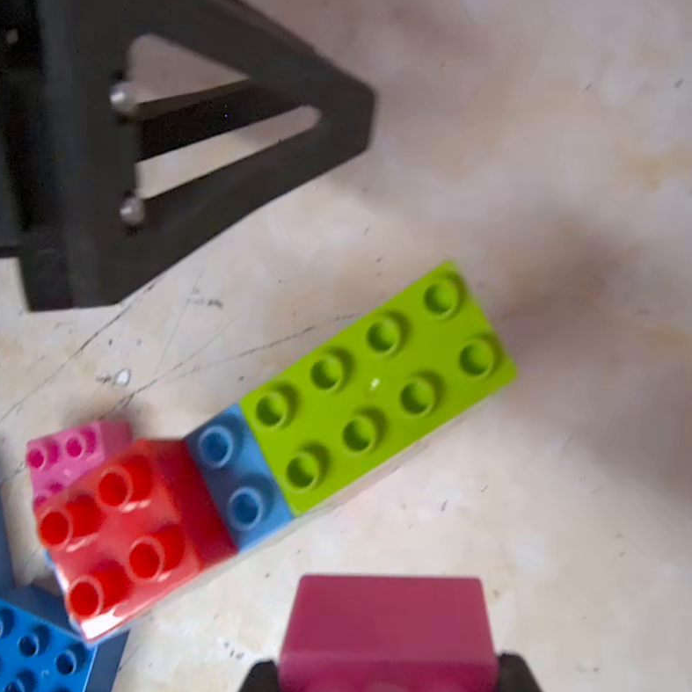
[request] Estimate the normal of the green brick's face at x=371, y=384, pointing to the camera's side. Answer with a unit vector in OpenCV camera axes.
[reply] x=-0.15, y=-0.21, z=-0.97
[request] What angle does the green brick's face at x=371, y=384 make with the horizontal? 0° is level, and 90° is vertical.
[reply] 6 degrees
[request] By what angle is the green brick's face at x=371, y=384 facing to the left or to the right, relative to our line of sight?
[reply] Left by 6 degrees
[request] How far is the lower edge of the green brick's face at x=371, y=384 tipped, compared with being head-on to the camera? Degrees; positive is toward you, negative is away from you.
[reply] 9
